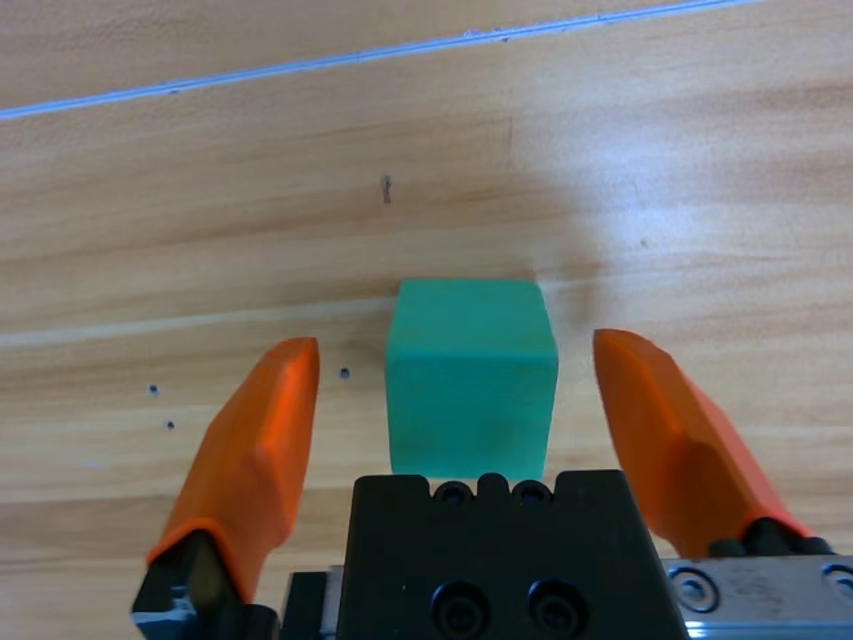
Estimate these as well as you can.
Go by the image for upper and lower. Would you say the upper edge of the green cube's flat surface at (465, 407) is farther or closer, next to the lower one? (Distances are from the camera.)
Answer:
closer
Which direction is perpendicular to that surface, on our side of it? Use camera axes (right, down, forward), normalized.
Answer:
[-0.05, 0.46, -0.89]
